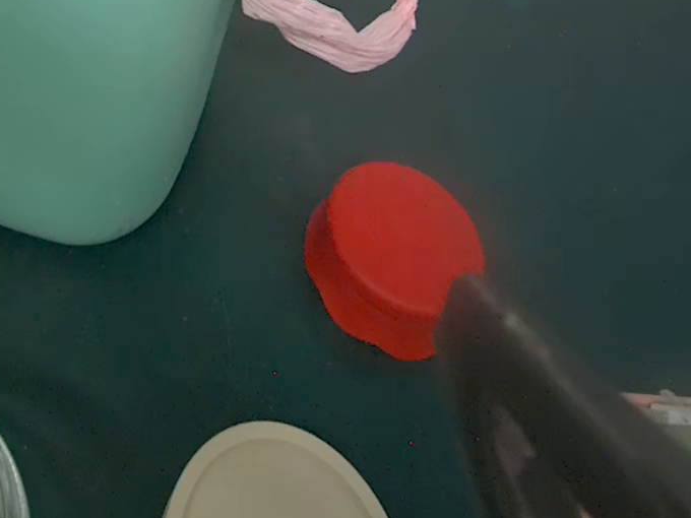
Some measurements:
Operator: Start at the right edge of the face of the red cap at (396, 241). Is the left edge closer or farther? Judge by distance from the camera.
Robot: Closer
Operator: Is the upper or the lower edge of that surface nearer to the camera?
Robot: Lower
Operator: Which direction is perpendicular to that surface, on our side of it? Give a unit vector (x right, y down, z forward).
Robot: (0.35, -0.39, -0.85)
